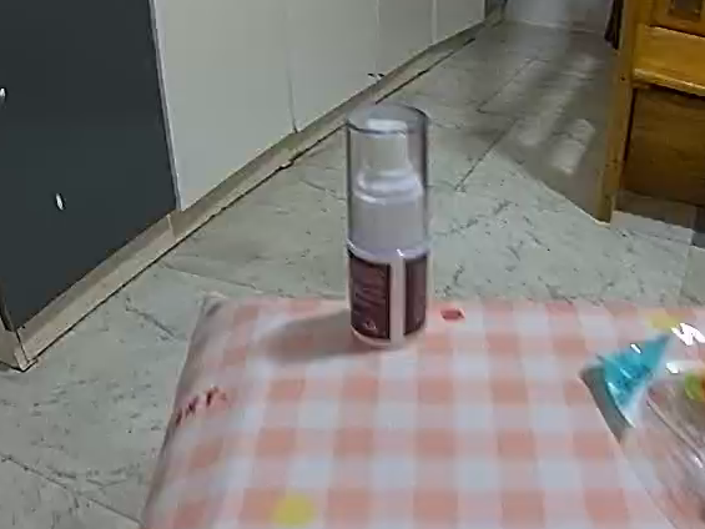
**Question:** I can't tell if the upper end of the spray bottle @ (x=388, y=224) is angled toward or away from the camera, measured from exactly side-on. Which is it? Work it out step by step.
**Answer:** Ends: upper (x=384, y=104); lower (x=391, y=344)
Axis, lower to upper (right, down, forward): x=-0.04, y=-0.93, z=-0.37
Result: Toward

